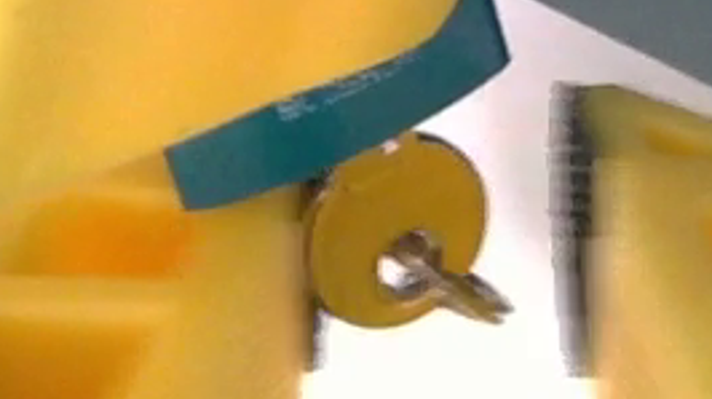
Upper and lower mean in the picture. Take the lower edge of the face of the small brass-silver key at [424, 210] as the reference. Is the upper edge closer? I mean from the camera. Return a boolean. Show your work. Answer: Normal (right, down, forward): [0.51, 0.44, -0.74]
Result: true
